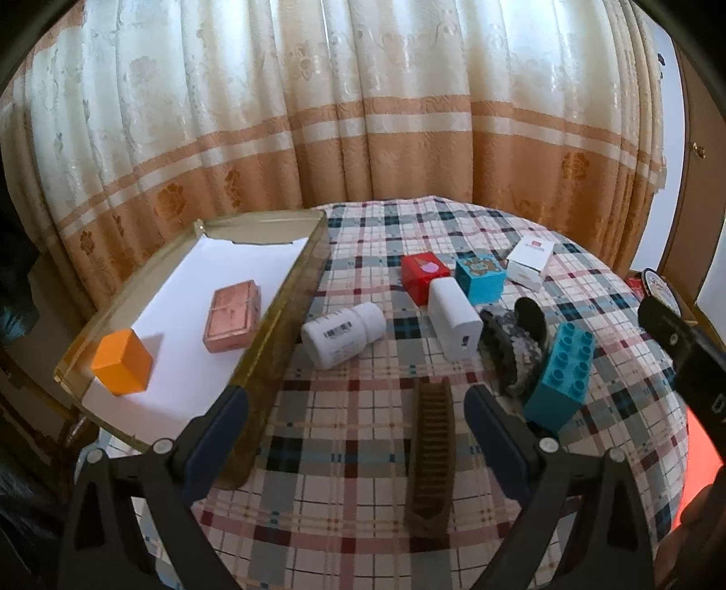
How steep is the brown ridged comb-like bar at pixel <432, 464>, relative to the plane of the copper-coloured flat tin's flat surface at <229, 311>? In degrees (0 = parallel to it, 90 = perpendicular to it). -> 2°.
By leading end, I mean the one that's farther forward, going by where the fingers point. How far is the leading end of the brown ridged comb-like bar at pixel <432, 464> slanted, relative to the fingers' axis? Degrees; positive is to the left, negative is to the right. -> -10
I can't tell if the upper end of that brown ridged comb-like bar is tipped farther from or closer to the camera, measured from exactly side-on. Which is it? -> Farther.
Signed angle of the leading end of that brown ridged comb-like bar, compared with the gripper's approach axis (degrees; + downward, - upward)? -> -25
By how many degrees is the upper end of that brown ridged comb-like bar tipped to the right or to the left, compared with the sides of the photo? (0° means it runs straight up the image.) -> Right by 2°.
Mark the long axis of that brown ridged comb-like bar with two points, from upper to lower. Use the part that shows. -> <432, 377> and <425, 549>
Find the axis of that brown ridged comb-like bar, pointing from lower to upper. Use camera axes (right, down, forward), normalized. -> [0.14, -0.59, 0.79]
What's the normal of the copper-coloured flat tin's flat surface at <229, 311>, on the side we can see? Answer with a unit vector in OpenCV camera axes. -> [-0.07, -0.78, -0.62]
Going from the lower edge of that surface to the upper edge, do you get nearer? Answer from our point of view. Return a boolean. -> False
